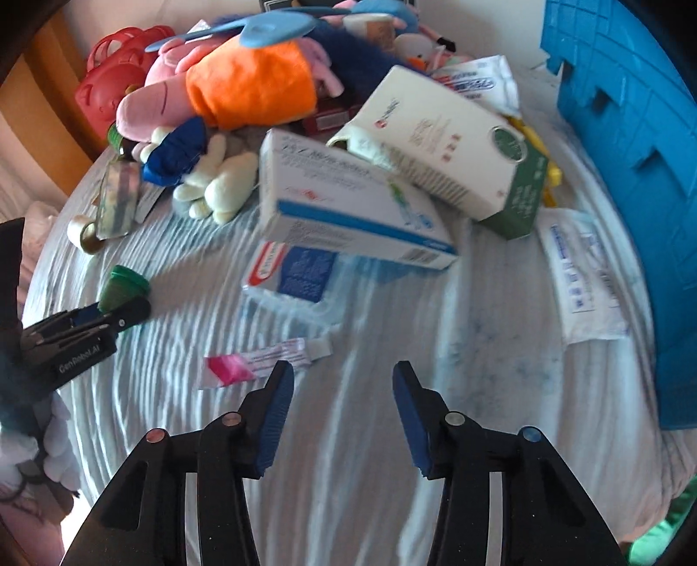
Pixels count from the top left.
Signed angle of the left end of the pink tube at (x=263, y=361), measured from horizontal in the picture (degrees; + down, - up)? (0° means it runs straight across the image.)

16

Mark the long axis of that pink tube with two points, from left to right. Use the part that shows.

(x=197, y=378) and (x=330, y=341)

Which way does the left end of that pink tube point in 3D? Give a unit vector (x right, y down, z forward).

x=-0.95, y=0.31, z=-0.03

